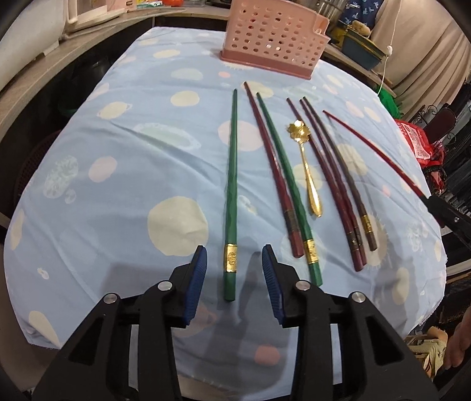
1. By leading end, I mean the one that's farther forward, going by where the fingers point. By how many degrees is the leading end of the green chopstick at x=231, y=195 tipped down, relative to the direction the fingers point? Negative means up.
-47
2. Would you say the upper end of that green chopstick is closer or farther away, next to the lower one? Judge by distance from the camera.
farther away
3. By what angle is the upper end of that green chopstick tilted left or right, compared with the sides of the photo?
right by 2 degrees
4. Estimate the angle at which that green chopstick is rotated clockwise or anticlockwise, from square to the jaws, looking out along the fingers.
clockwise by 2 degrees
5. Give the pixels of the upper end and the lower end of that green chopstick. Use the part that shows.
x=235, y=89 and x=228, y=302
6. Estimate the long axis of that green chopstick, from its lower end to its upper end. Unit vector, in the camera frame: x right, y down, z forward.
[0.02, -0.89, 0.46]
